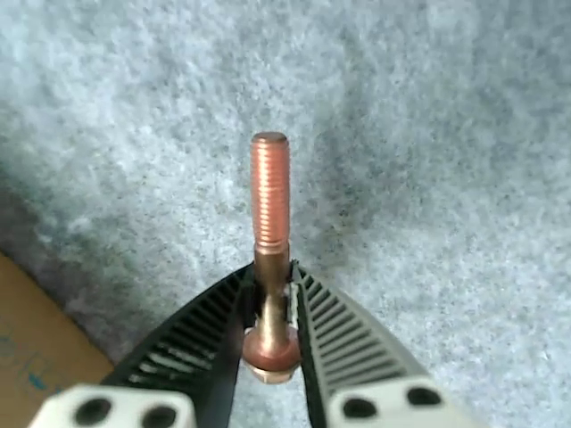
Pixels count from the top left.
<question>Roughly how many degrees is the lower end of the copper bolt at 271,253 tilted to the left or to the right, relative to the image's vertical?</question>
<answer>1° to the right</answer>
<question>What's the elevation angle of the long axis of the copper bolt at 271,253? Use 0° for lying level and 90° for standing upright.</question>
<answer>3°</answer>
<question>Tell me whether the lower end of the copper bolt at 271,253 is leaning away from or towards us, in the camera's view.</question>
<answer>away from us</answer>
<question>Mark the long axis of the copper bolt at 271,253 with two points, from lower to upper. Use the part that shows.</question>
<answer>274,382 and 268,132</answer>
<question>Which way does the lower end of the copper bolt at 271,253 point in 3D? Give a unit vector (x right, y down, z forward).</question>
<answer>(0.00, 0.88, 0.47)</answer>
